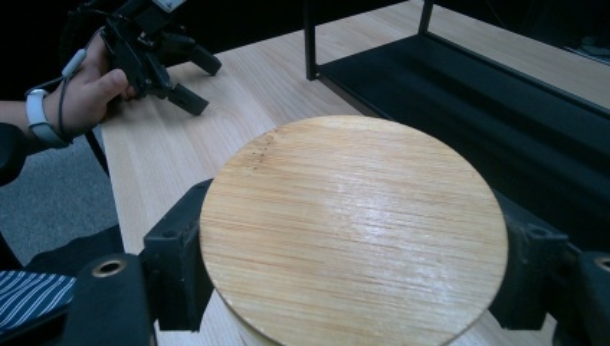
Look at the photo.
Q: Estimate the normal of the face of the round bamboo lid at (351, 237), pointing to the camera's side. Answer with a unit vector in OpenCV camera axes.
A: (-0.05, -0.68, -0.73)
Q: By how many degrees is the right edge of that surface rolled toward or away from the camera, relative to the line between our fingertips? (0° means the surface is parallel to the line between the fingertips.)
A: 4° toward the camera
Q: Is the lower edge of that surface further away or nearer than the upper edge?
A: nearer
